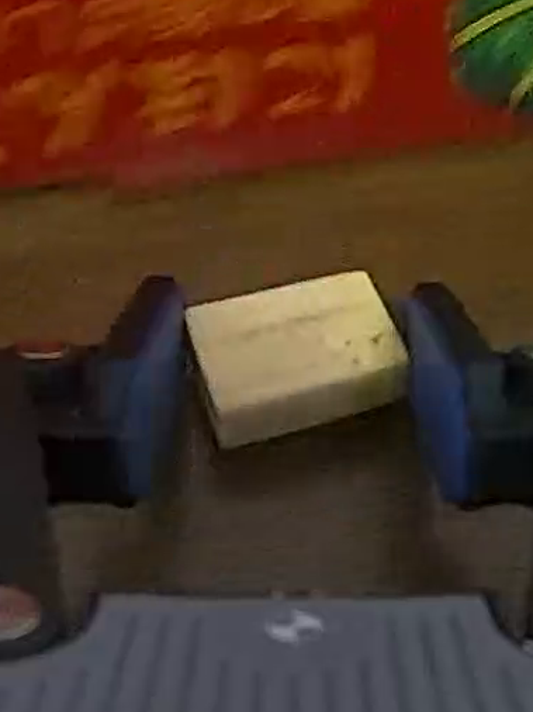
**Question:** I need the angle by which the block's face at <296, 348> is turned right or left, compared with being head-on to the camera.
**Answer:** 0 degrees

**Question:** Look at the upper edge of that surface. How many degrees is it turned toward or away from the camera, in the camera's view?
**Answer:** 30 degrees away from the camera

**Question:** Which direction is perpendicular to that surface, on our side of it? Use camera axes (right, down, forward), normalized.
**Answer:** x=-0.02, y=-0.49, z=-0.87

